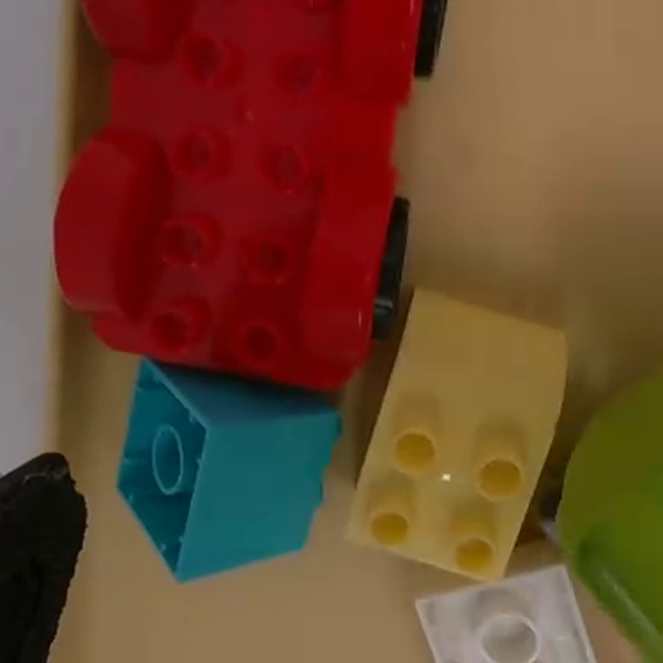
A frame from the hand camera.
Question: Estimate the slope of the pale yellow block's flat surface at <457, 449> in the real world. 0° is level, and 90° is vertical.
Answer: 1°

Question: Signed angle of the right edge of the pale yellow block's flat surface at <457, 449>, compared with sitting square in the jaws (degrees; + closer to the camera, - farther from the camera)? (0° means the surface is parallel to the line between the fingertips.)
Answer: 6

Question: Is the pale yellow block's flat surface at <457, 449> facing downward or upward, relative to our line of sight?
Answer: Down

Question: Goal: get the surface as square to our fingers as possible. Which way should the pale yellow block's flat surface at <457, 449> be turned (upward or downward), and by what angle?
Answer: Turn it 16° down

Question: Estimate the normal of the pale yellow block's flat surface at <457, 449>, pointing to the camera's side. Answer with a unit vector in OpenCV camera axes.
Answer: x=-0.17, y=0.29, z=-0.94

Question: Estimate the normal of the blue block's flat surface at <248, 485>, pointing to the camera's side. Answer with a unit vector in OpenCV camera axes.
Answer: x=0.50, y=0.39, z=-0.77

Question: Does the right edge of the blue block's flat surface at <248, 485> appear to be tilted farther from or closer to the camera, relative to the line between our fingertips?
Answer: Farther

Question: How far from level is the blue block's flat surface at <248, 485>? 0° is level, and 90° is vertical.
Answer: 40°

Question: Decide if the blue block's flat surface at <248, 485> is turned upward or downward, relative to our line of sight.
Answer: Down

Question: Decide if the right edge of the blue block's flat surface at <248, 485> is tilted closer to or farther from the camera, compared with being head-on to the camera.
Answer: Farther

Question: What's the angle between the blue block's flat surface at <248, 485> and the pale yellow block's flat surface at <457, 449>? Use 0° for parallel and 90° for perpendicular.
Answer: 41°

